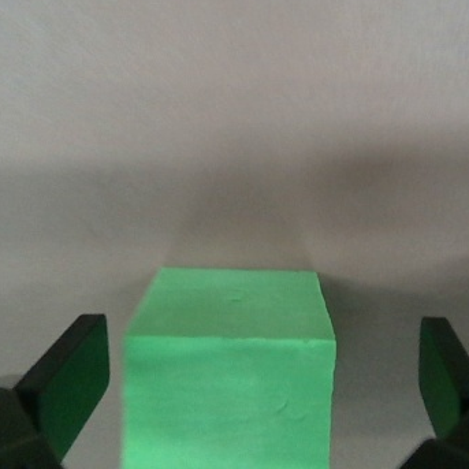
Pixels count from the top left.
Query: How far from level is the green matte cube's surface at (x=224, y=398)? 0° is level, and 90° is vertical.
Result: 1°
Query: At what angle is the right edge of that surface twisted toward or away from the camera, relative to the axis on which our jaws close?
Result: 4° away
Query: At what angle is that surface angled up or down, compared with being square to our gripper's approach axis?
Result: 0°
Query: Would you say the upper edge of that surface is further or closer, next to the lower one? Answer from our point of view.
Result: closer
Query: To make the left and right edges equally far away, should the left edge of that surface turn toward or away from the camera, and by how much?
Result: turn it 4° toward the camera
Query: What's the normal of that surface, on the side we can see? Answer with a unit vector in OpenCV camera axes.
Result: [-0.05, 0.25, -0.97]
